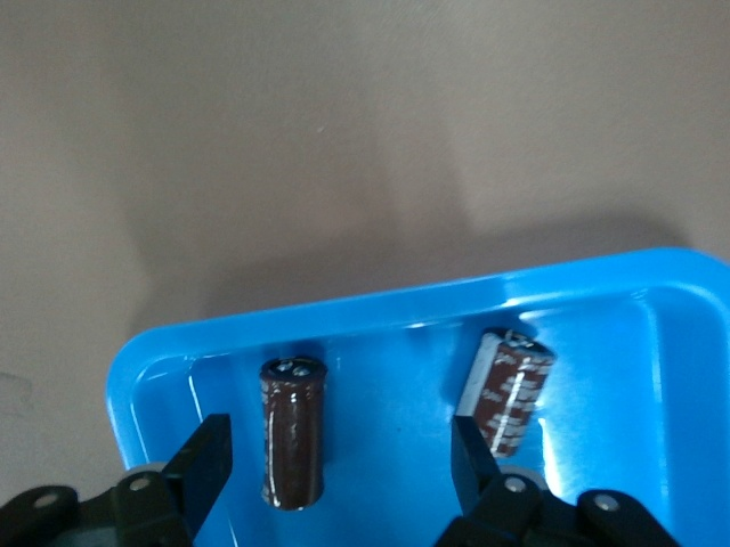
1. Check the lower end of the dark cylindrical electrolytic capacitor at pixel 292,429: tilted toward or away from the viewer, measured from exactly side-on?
Away.
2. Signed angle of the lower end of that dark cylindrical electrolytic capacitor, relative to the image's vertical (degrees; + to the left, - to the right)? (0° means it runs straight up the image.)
0
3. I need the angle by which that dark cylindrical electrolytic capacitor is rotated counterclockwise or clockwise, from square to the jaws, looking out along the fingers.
CW by 3 deg.
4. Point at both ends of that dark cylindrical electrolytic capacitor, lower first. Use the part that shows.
292,509 and 292,357
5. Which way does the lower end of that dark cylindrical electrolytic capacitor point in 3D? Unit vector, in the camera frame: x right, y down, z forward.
(-0.04, 0.98, 0.19)
